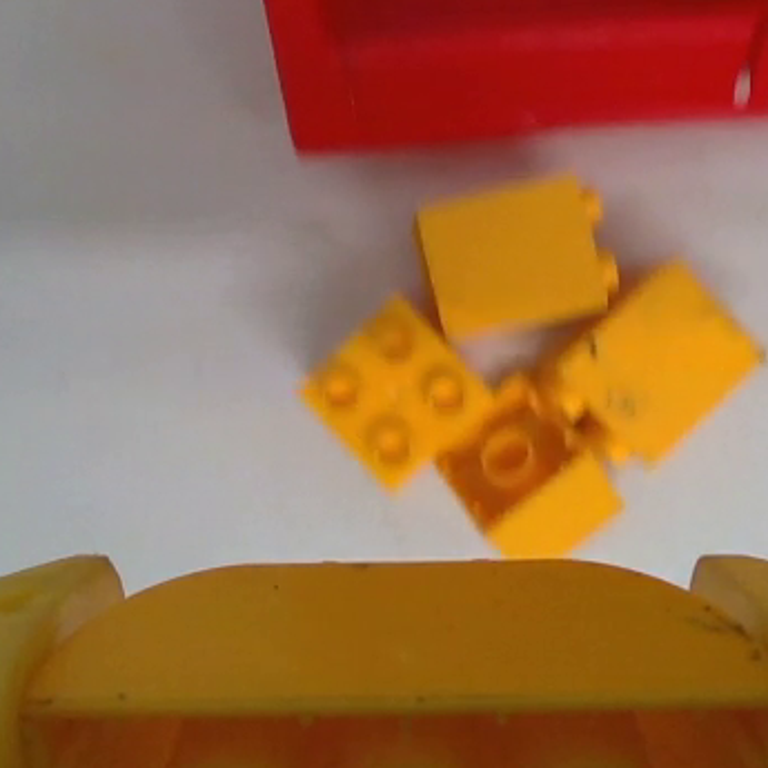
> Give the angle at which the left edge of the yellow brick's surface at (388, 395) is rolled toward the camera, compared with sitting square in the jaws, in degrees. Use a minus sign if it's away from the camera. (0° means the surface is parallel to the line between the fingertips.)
0
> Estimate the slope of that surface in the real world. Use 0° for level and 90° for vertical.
1 degree.
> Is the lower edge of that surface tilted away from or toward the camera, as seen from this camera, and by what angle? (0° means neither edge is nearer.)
4 degrees away from the camera.
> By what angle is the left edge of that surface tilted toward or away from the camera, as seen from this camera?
1 degree away from the camera.
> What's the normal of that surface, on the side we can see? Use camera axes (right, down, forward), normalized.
x=-0.02, y=0.06, z=-1.00
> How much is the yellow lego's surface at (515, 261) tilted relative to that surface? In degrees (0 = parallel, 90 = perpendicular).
1 degree.
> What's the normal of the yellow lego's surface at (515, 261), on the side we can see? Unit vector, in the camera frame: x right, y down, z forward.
x=-0.01, y=0.06, z=-1.00
